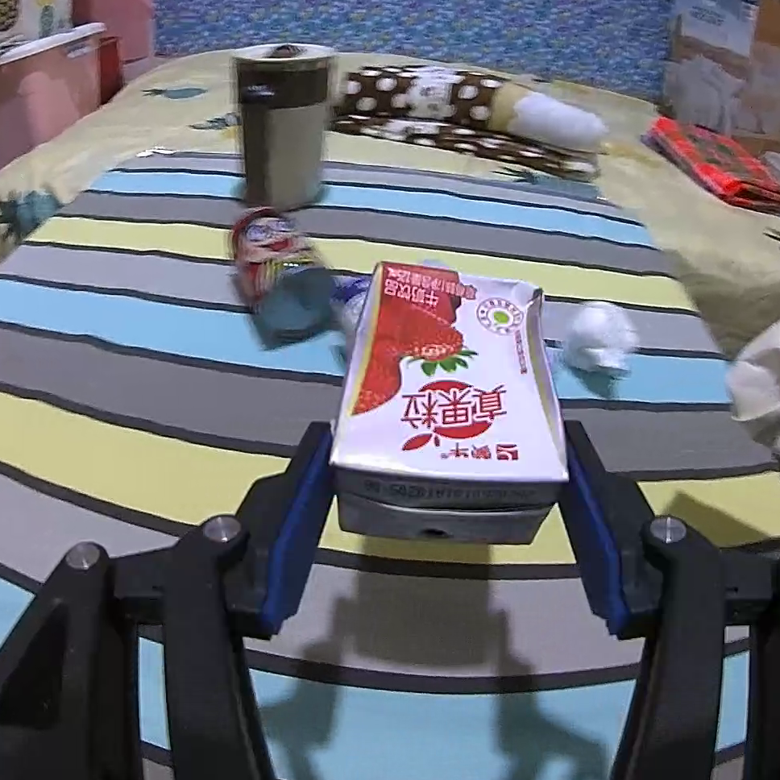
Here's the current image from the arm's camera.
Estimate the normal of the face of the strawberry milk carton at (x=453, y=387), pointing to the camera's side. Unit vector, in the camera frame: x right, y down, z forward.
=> [0.01, -0.65, -0.76]
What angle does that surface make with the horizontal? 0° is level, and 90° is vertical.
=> 4 deg
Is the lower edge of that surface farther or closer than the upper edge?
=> Closer
